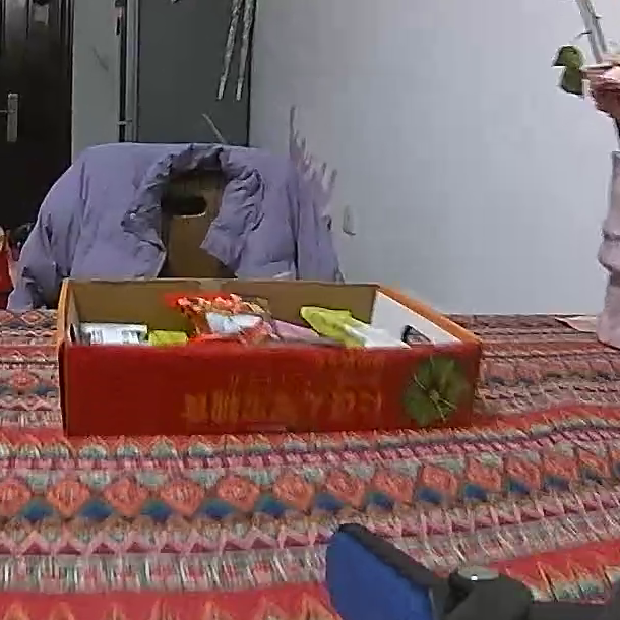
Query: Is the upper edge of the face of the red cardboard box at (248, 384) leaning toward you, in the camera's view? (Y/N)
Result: Y
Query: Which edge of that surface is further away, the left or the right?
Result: Right
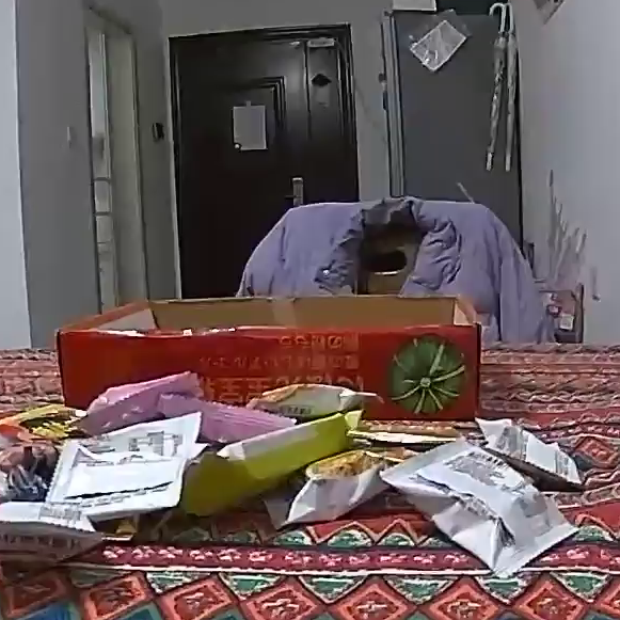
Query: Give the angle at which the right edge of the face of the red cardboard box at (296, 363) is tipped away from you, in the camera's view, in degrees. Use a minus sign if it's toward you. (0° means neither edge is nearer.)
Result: -8
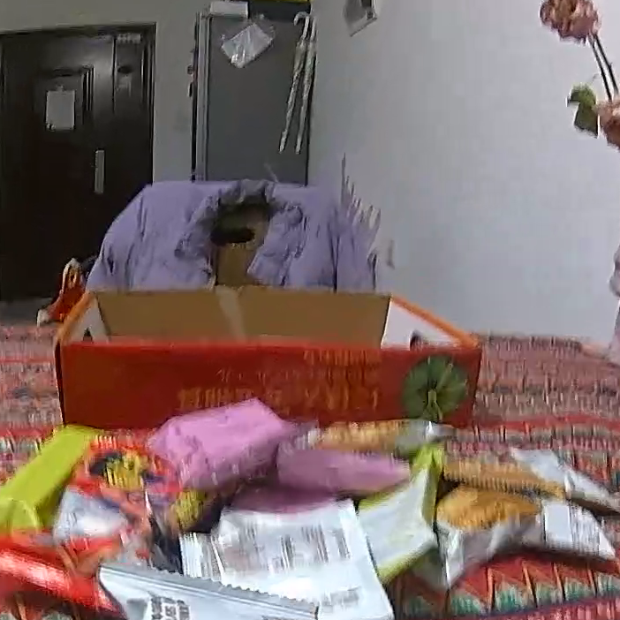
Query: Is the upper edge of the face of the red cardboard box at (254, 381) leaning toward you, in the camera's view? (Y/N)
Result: Y
